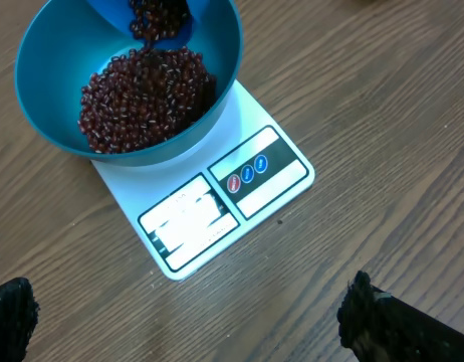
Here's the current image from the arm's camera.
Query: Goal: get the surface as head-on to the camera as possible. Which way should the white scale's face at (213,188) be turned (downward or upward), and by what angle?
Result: turn it 14° downward
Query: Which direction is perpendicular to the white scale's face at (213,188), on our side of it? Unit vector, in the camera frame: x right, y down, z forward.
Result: [0.01, -0.26, -0.97]
